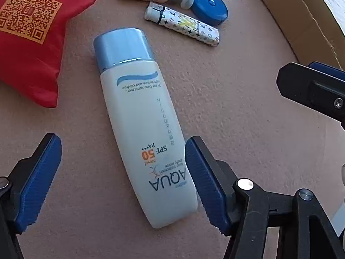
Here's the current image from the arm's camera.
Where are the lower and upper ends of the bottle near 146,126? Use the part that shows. 176,222 and 115,29
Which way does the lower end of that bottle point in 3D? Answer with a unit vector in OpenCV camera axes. (0.32, 0.95, 0.00)
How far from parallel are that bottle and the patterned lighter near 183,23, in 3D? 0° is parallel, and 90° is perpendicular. 58°.
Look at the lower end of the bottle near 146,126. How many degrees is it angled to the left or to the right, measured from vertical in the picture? Right by 17°.
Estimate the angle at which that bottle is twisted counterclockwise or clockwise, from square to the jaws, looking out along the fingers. CCW by 20°.
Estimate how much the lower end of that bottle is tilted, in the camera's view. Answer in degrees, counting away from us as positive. -3
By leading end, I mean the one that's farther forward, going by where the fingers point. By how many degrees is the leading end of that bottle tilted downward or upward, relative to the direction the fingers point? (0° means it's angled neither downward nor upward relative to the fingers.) Up by 58°.
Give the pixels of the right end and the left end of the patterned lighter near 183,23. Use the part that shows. 220,40 and 146,8
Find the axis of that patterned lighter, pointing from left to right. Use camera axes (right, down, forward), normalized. (0.88, 0.27, 0.38)
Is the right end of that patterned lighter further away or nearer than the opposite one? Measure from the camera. Further away.
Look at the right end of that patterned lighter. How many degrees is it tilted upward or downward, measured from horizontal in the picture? Down by 23°.
